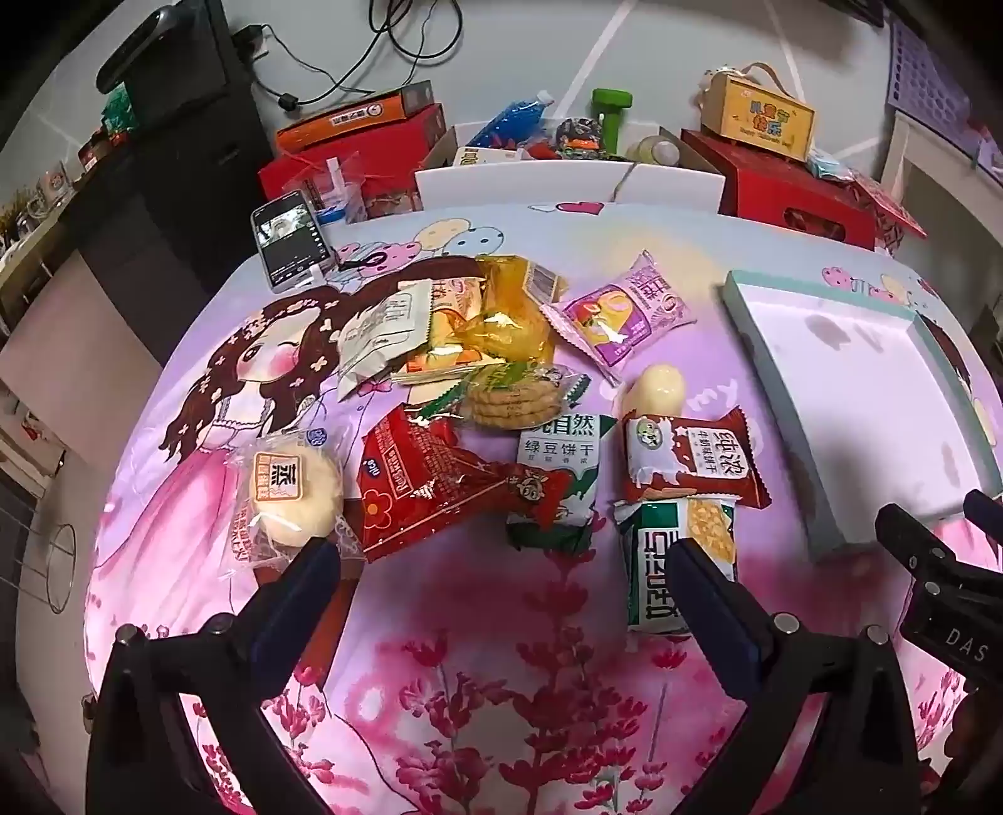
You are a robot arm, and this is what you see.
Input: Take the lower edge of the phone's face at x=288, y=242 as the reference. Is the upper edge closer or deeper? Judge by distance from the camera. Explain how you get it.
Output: Normal (right, down, forward): [0.10, -0.32, -0.94]
Result: deeper
